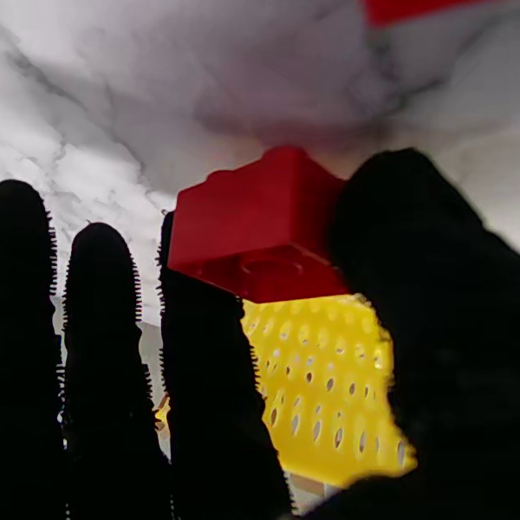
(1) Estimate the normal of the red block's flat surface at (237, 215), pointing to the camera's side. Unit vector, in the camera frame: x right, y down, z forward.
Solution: [-0.60, -0.21, -0.77]
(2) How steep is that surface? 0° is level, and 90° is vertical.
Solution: 81°
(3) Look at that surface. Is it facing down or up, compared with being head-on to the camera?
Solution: up
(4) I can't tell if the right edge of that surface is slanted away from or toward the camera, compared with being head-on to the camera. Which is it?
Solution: toward the camera
